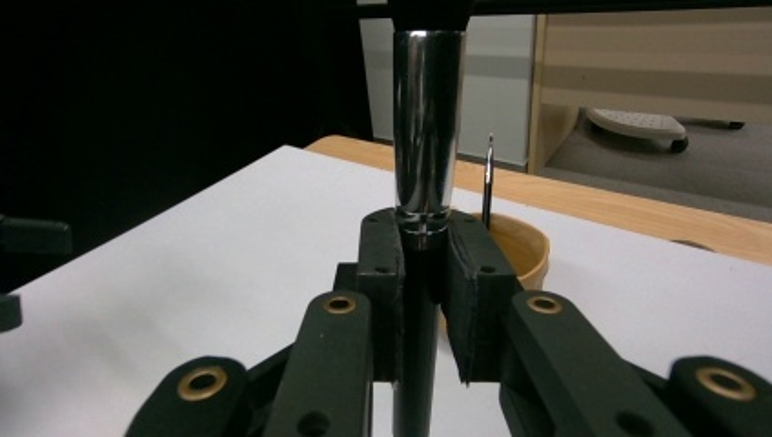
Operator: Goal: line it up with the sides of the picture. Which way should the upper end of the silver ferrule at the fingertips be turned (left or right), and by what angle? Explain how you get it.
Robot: Ends: upper x=433, y=31; lower x=420, y=248
Result: turn it 3 degrees left
